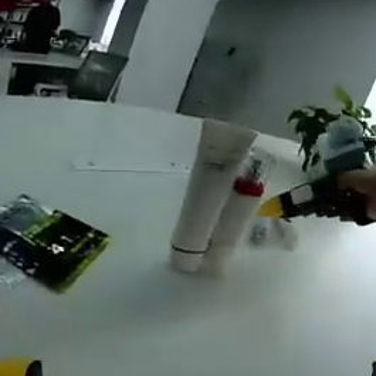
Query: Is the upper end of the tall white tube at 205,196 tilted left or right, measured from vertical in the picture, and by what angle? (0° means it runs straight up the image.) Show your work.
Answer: Ends: upper 231,123; lower 179,269
Result: 20° right.
